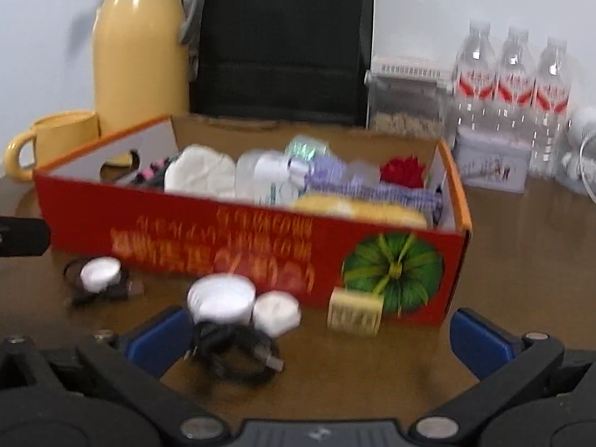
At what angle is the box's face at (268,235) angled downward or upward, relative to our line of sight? Down by 31 deg.
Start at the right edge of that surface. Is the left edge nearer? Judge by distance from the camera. No.
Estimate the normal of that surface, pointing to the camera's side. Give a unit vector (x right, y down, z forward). [-0.26, 0.46, -0.85]
